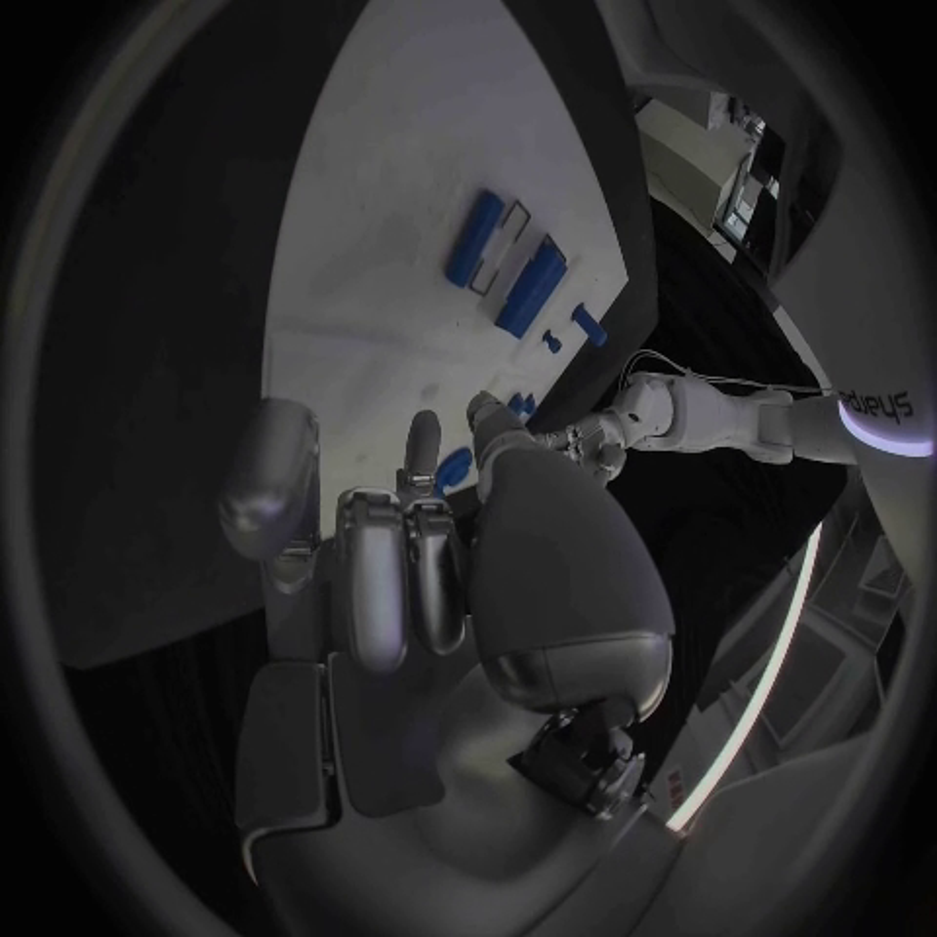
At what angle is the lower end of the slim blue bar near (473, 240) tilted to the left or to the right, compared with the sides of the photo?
24° left.
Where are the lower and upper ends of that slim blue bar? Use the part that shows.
(454, 284) and (494, 195)
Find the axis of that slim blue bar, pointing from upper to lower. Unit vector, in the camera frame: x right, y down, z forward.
(-0.47, 0.63, 0.62)
